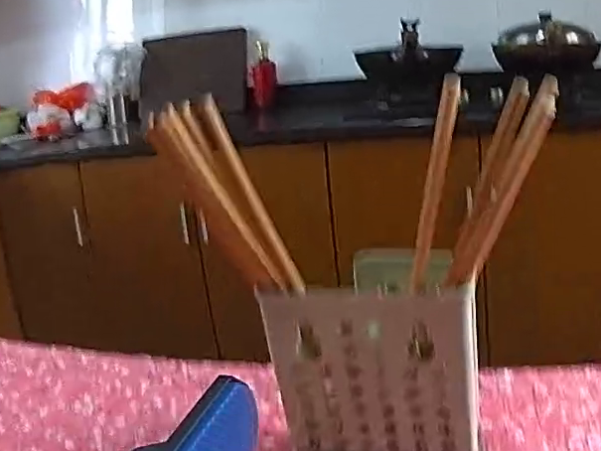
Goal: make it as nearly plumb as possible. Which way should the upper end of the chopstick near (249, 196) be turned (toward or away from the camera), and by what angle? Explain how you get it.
Ends: upper (205, 96); lower (299, 294)
Axis, lower to upper (right, down, forward): [-0.41, -0.85, -0.33]
Up: [-0.10, -0.97, -0.24]
Result: turn it away from the camera by 5°
